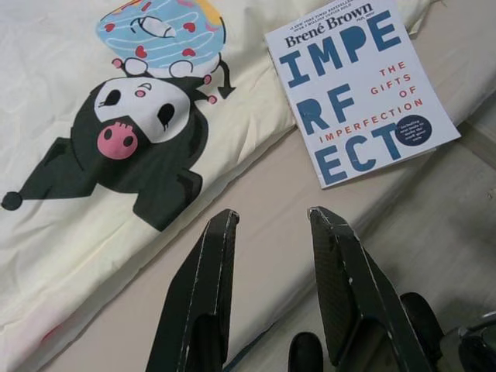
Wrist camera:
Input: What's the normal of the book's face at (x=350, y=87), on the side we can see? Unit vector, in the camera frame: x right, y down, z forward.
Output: [-0.20, -0.11, -0.97]
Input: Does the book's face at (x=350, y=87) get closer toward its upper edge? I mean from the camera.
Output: no
